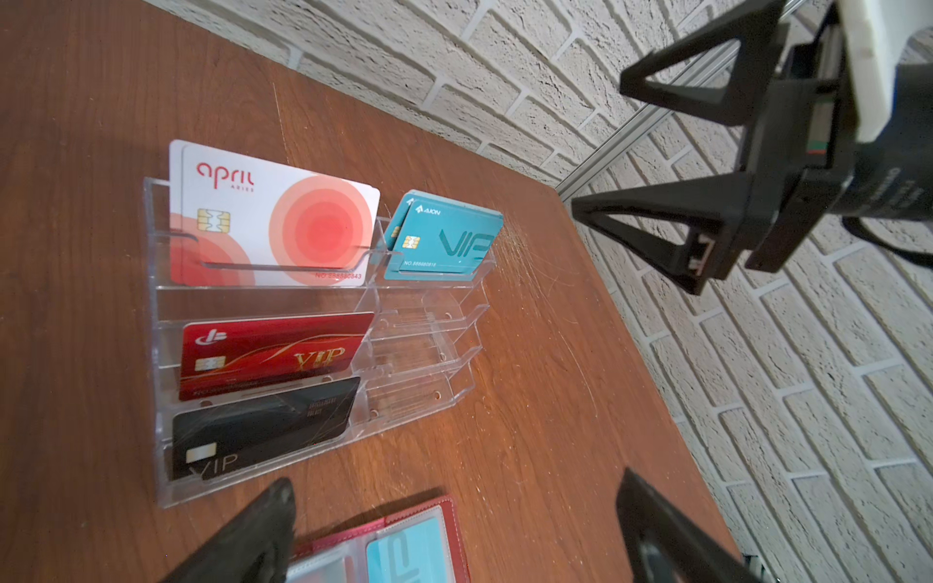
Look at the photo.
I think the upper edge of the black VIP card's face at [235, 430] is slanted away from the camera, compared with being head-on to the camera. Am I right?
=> no
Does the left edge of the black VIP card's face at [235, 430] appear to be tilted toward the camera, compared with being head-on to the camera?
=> yes
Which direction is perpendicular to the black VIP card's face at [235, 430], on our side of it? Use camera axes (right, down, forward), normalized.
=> (0.63, 0.52, -0.57)
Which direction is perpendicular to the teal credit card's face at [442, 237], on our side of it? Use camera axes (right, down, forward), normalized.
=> (0.60, 0.56, -0.57)
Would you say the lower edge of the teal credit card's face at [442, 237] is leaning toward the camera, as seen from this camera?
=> no
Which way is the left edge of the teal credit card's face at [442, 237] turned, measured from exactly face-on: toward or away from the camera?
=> toward the camera
